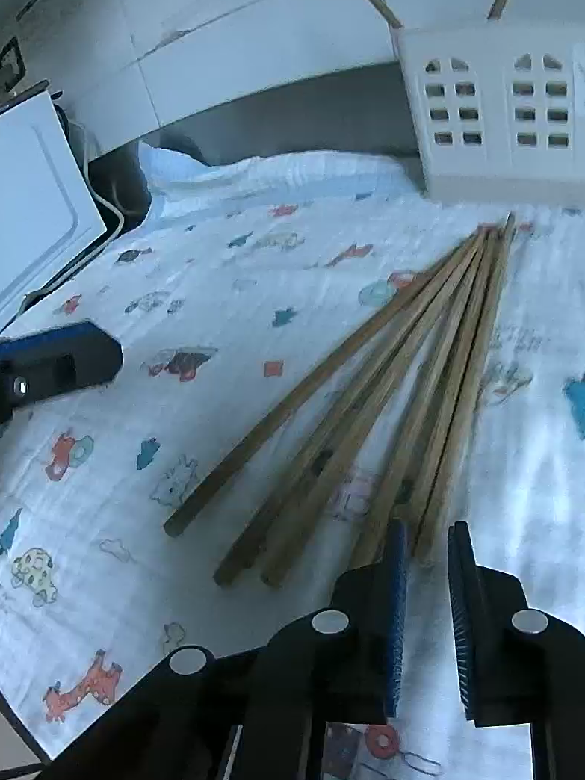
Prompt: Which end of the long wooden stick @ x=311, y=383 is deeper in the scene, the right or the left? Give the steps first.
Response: Ends: right x=467, y=243; left x=166, y=532
Axis, left to right (right, down, forward): (0.69, -0.65, 0.32)
Result: the right end

